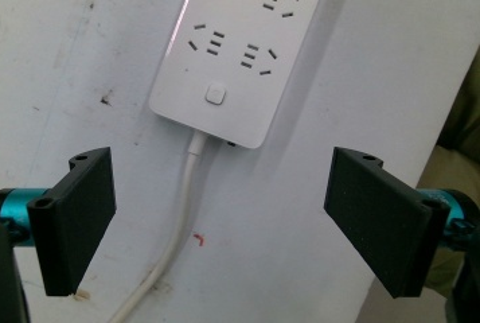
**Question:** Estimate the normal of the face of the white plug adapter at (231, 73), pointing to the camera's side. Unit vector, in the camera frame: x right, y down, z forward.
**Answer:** [0.12, 0.05, -0.99]

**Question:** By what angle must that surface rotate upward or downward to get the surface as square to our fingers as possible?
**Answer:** Turn it 15° downward.

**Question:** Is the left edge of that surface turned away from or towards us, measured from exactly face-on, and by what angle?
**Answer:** 5° towards us.

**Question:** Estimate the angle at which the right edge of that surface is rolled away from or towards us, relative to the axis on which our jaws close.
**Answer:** 2° towards us.

